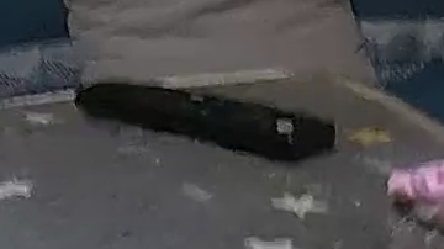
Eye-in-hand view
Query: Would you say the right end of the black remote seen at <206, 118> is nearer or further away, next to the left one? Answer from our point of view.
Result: Nearer
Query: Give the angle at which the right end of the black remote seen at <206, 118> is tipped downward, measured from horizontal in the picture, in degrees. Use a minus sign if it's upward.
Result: 12
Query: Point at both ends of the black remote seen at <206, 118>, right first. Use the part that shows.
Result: <335, 149> and <75, 93>
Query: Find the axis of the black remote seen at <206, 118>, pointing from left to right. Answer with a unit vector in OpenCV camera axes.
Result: x=0.76, y=0.14, z=-0.64
